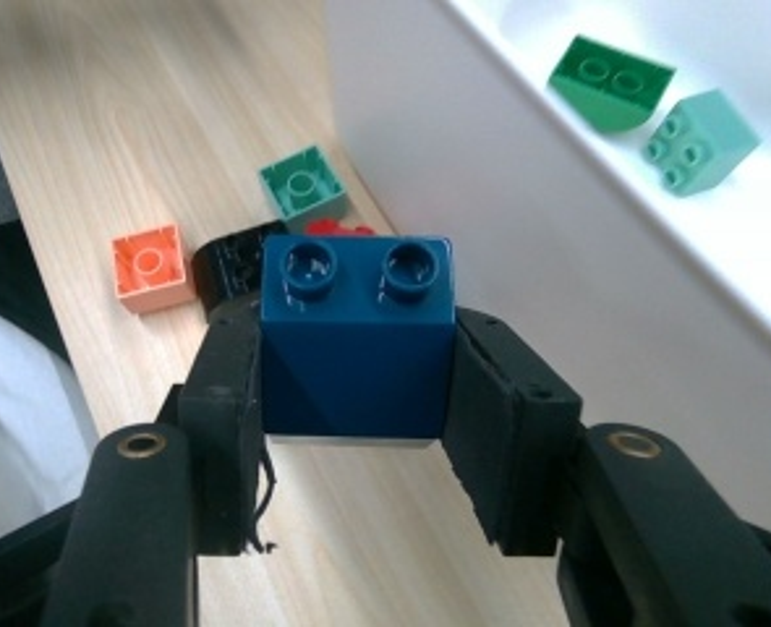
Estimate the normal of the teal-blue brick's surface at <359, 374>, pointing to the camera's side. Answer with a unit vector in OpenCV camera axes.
(0.08, 0.37, -0.93)
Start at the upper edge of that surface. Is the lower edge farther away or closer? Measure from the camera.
Farther away
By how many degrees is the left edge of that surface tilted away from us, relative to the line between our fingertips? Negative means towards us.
4
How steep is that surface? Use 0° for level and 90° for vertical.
44°
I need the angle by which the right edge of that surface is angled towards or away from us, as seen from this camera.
2° away
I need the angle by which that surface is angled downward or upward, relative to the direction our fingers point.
4° down
